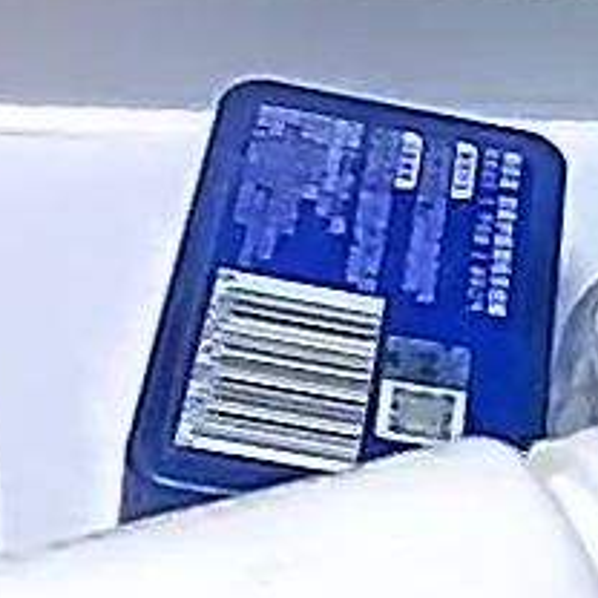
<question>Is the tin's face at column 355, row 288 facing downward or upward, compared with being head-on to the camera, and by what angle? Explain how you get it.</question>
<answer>Normal (right, down, forward): x=0.14, y=-0.72, z=-0.68
Result: Up by 47°.</answer>
